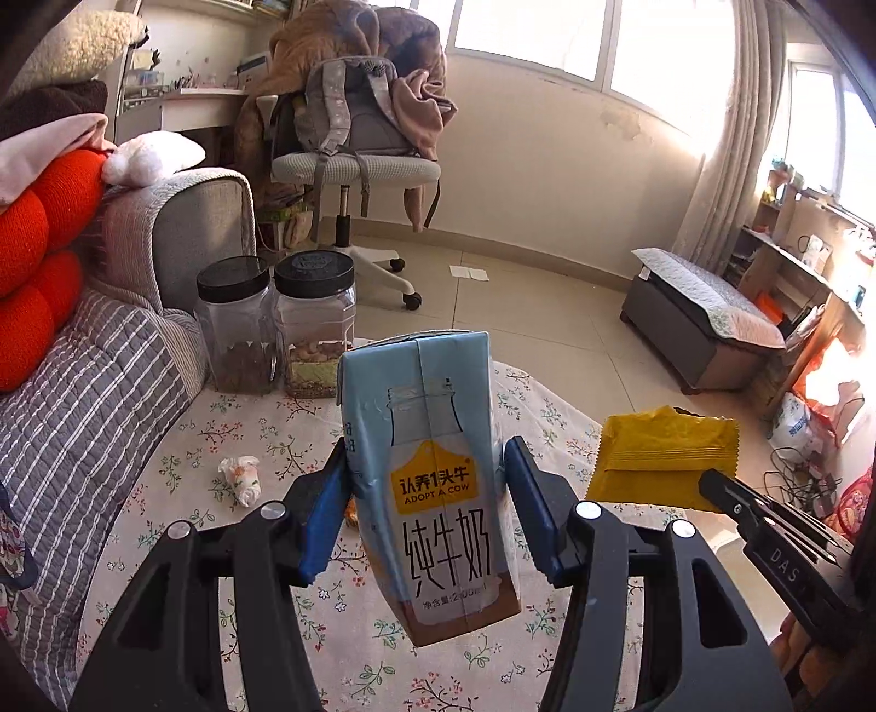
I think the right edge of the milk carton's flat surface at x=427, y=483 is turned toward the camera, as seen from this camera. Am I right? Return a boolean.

false

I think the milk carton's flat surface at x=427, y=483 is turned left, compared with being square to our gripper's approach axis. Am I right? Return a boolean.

false

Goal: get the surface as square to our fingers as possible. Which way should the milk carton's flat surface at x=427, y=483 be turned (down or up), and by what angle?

turn it 18° down

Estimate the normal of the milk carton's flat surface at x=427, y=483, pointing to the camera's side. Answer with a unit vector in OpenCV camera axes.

(0.17, -0.06, -0.98)

